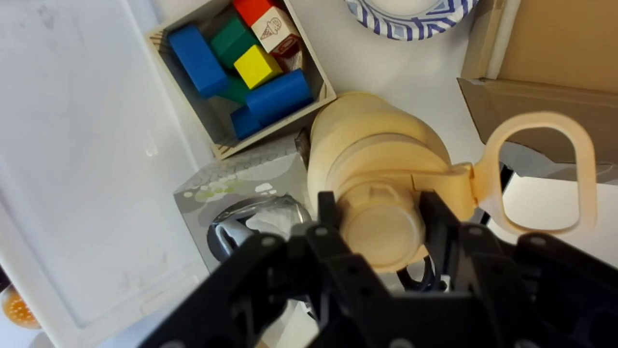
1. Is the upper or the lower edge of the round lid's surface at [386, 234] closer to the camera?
the upper edge
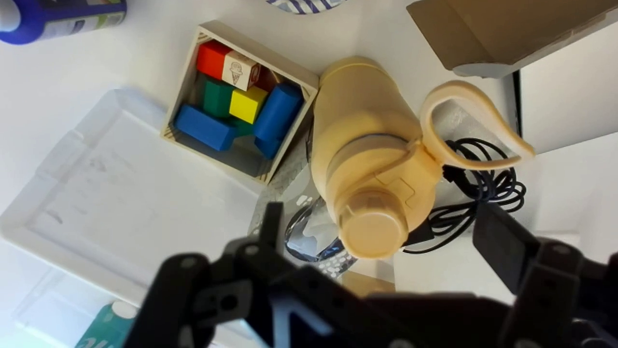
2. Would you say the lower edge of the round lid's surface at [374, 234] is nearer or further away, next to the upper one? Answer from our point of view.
further away
